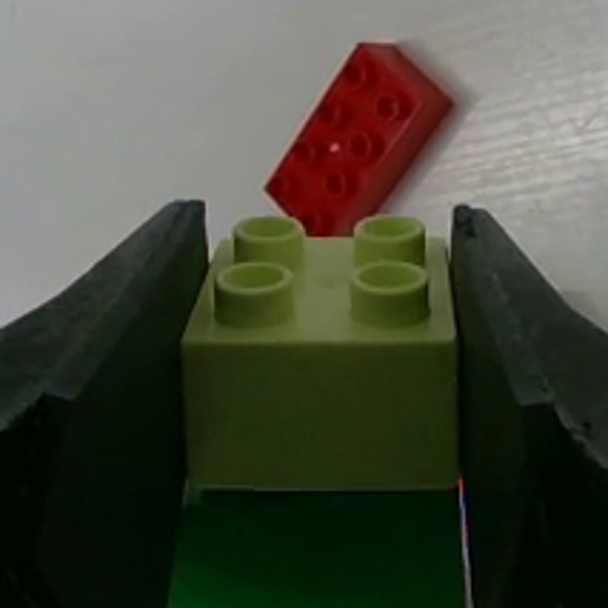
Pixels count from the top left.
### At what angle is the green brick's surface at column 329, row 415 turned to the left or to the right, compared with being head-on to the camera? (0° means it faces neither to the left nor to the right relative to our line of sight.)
to the left by 4°

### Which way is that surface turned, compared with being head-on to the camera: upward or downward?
downward

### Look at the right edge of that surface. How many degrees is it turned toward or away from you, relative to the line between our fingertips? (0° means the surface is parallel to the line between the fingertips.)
toward me by 1°

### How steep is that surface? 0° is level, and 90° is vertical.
34°

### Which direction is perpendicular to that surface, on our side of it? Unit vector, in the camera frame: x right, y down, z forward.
x=-0.09, y=0.37, z=-0.92

